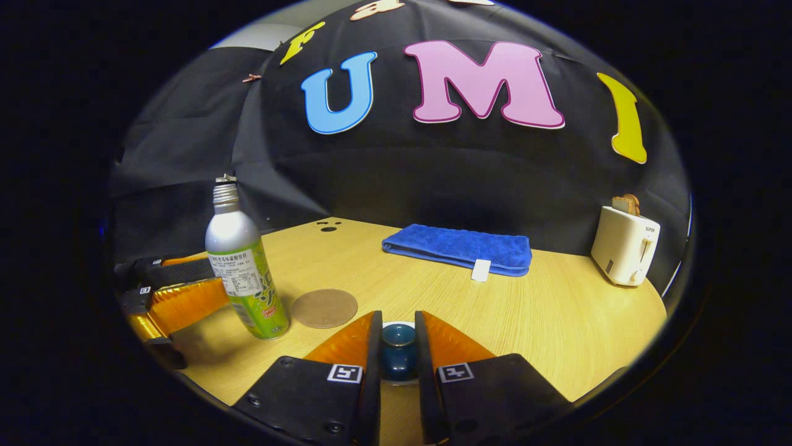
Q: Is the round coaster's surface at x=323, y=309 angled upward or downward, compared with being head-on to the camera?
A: up
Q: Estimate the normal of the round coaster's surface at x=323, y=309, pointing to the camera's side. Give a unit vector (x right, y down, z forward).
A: (-0.01, -0.97, -0.23)
